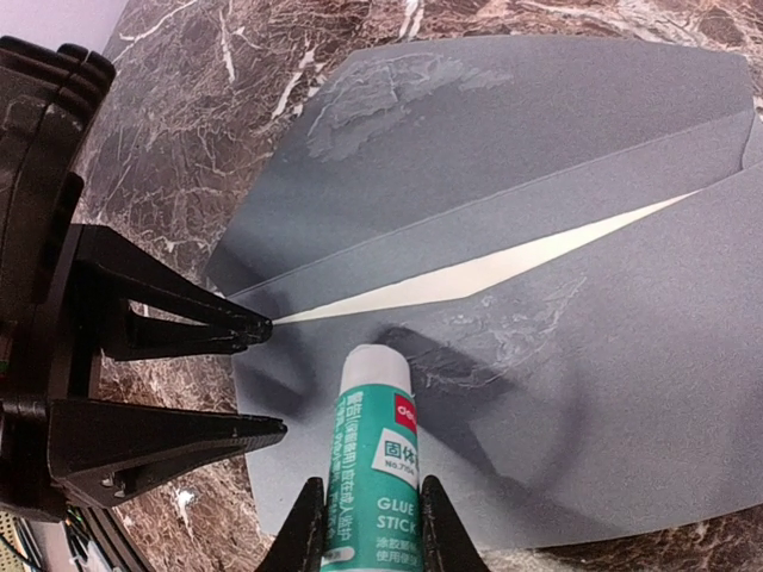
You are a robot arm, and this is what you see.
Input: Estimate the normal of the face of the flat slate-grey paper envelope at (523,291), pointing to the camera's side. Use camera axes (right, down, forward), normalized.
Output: [-0.49, -0.10, -0.87]
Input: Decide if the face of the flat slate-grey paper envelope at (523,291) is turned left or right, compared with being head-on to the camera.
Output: left
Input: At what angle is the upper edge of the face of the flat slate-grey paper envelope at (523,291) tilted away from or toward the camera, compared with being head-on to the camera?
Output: away by 5 degrees
